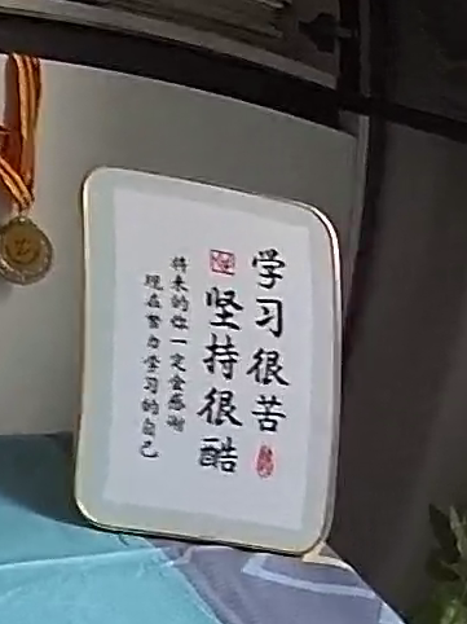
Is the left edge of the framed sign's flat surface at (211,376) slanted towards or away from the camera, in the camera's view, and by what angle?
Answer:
Towards the camera by 21°.
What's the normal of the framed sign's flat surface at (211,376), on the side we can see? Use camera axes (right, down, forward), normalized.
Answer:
[0.39, -0.18, -0.90]
